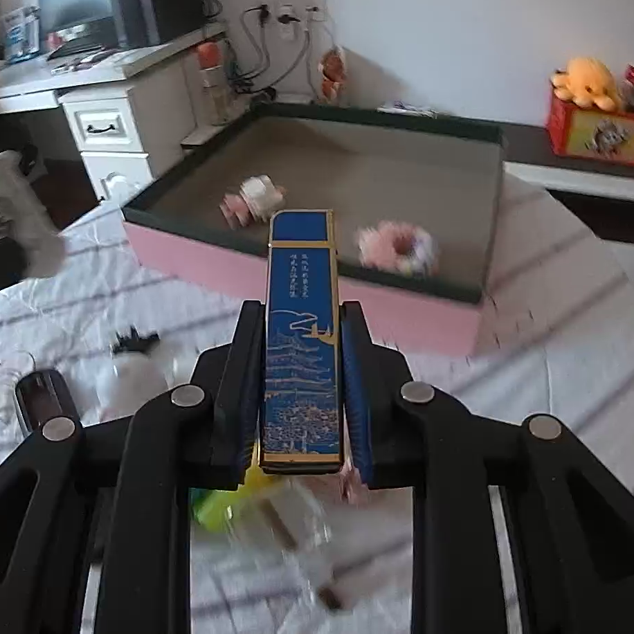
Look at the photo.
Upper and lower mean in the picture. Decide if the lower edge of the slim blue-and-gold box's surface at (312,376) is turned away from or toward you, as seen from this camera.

Toward me

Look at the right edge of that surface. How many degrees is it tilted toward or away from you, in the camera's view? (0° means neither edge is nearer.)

Away from me by 9 degrees

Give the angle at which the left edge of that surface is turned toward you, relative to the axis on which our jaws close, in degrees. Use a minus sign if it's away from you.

6

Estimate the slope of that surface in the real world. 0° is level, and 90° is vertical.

16 degrees

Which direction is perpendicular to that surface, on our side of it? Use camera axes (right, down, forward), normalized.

(0.14, -0.52, -0.84)

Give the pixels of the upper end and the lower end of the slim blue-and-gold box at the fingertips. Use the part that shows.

(299,210) and (307,474)

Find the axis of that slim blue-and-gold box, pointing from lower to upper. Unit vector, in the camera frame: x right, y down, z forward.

(-0.05, -0.85, 0.52)

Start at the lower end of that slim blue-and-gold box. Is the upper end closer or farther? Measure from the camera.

Farther

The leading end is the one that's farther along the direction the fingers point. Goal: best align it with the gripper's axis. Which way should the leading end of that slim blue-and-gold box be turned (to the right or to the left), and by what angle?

Turn it to the right by 1 degree

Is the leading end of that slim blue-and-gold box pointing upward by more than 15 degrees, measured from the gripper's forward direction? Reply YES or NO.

YES

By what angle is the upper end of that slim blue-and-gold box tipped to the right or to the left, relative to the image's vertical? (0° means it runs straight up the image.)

To the left by 2 degrees

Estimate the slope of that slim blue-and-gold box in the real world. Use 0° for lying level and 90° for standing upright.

10 degrees

